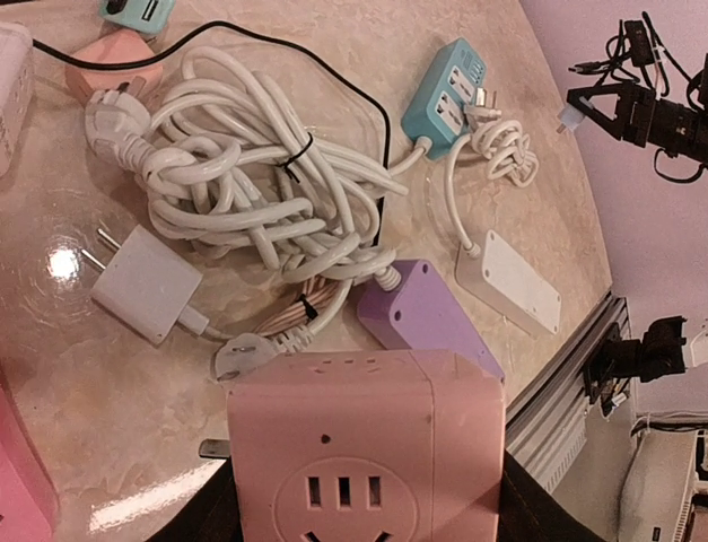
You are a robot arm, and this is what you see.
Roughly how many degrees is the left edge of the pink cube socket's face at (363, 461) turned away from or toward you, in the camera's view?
away from me by 1°
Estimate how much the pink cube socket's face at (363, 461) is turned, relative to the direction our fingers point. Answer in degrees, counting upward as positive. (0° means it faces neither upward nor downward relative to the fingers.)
31
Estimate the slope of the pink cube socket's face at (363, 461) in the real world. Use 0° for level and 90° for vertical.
39°
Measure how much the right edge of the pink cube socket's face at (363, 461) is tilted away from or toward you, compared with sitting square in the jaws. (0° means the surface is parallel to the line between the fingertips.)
0°
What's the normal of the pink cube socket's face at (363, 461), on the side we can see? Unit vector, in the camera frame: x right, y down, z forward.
(-0.03, -0.09, -1.00)
